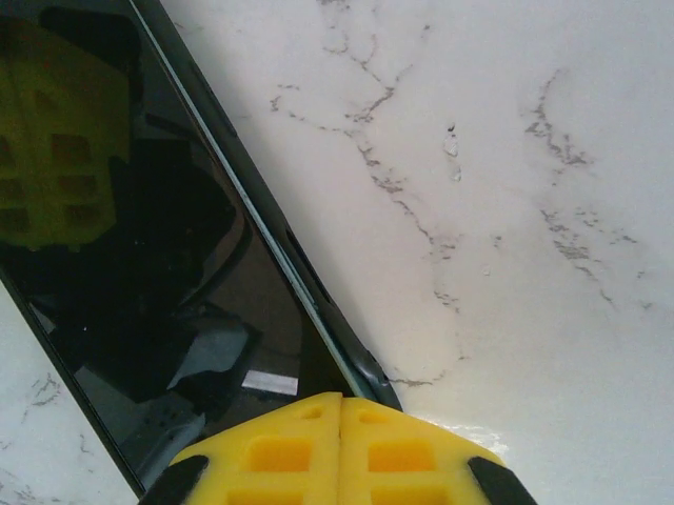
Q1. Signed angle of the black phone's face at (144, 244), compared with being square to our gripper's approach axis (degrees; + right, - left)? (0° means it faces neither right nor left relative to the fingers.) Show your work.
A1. Normal (right, down, forward): [-0.18, 0.21, -0.96]
Fingers: [0.01, -0.41, 0.91]
Result: -10

